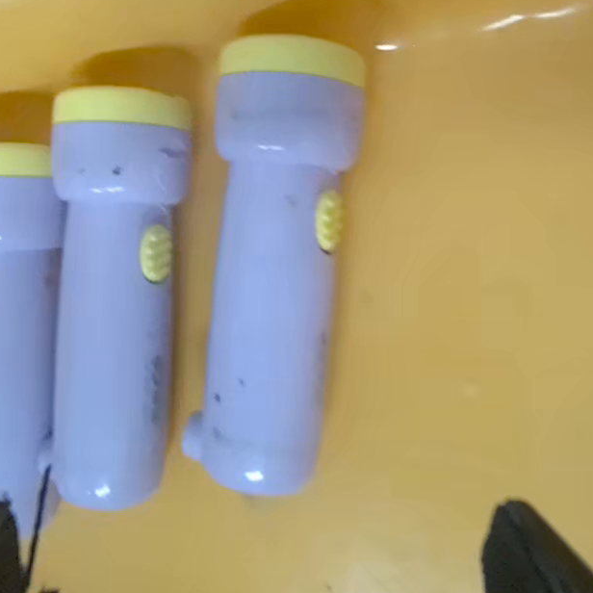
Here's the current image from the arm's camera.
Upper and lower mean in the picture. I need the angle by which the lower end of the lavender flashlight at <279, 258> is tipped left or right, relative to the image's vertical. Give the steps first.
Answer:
Ends: lower <257, 495>; upper <300, 36>
Result: Left by 5 degrees
